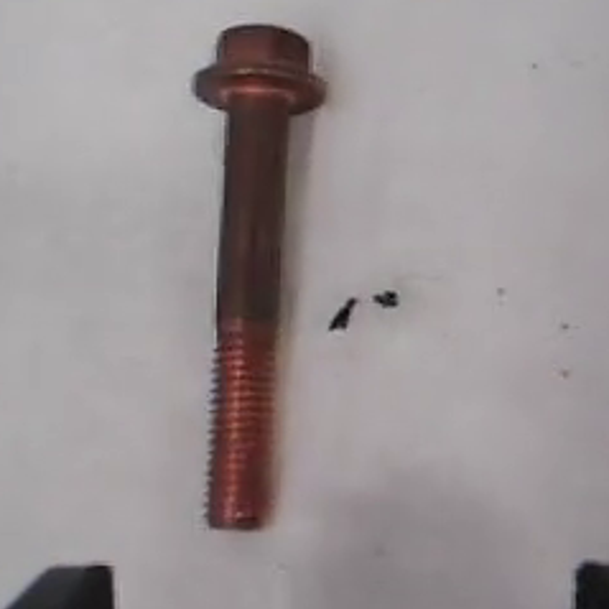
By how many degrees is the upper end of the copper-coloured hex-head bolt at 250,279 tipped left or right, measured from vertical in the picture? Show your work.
Ends: upper 263,26; lower 238,529
Result: 3 degrees right
